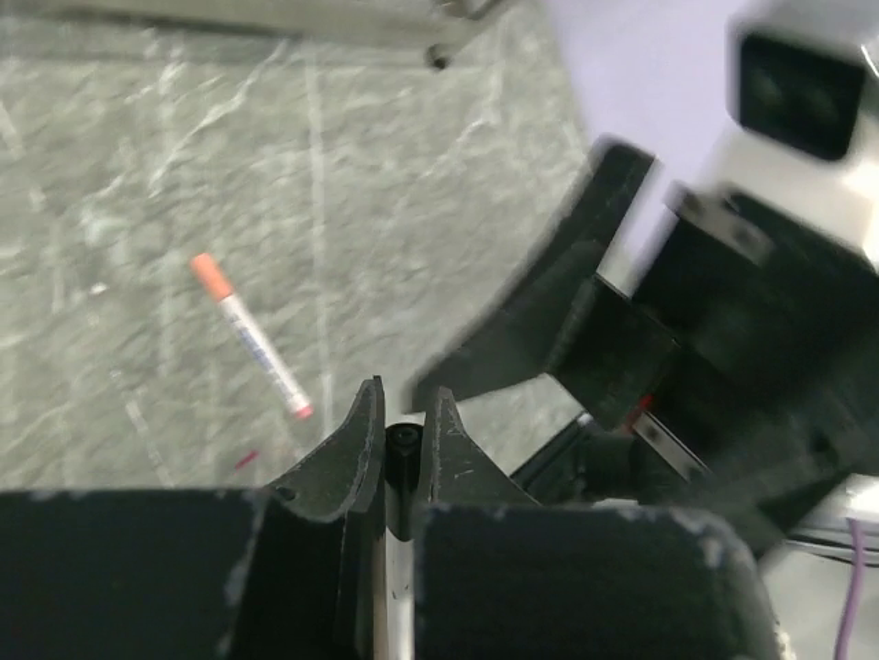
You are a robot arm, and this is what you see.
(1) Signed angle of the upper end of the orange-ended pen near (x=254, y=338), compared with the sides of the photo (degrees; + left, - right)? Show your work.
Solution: Ends: upper (x=196, y=256); lower (x=309, y=416)
Result: 35
